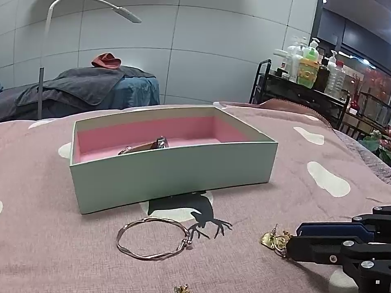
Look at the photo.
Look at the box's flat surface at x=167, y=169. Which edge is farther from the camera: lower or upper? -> The lower edge
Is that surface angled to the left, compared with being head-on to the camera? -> Nope
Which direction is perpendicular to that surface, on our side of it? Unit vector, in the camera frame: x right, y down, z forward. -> [0.39, 0.35, -0.85]
